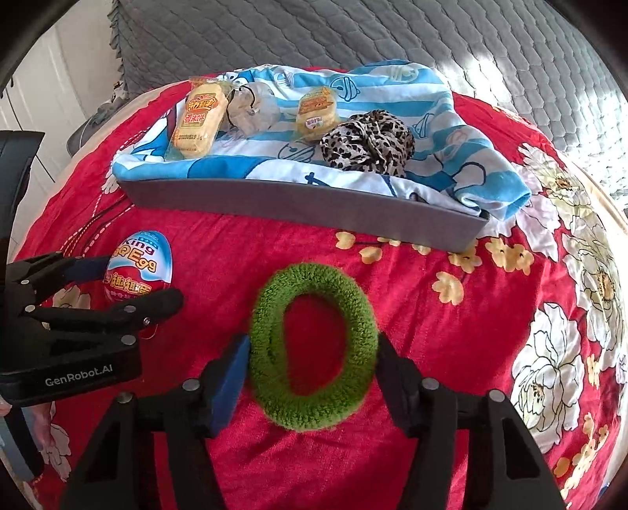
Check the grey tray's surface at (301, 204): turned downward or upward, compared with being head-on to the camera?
down

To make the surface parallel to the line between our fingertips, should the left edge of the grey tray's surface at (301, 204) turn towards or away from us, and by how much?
turn it towards us by 14°

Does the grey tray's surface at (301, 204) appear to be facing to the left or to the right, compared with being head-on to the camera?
left

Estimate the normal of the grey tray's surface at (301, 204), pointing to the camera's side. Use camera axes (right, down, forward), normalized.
(-0.23, 0.80, -0.56)

